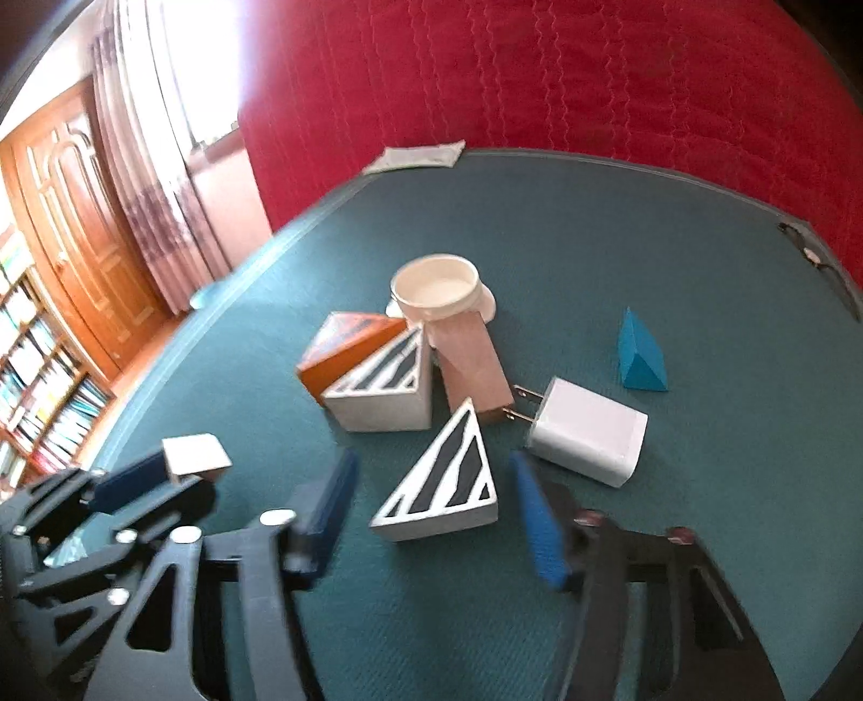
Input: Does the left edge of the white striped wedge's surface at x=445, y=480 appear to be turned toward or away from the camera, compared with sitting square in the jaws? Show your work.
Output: Normal (right, down, forward): [-0.18, -0.67, -0.72]
Line between the fingertips: [1.00, 0.00, 0.00]
Result: Away from the camera
